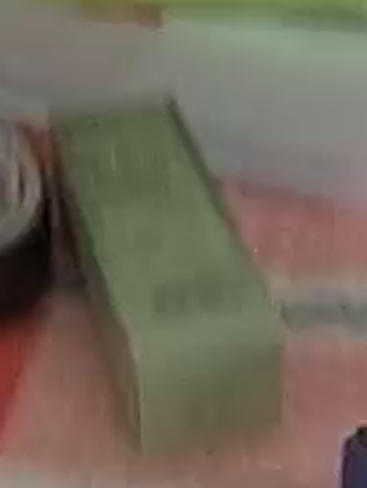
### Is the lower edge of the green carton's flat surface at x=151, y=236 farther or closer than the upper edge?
closer

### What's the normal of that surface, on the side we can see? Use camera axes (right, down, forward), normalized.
[-0.05, -0.75, -0.66]

